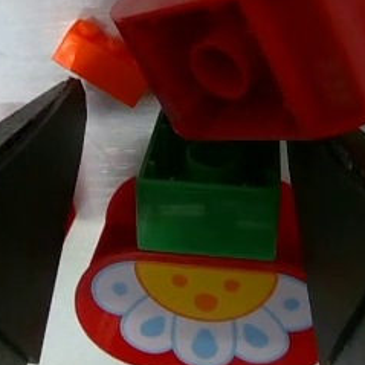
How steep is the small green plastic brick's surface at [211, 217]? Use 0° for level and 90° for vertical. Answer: 3°
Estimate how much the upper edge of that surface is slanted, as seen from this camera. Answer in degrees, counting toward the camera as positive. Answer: 37
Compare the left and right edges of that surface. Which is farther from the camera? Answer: The left edge
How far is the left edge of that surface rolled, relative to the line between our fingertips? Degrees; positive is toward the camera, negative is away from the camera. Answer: -7
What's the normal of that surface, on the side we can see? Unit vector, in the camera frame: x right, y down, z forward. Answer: (-0.16, 0.56, -0.81)
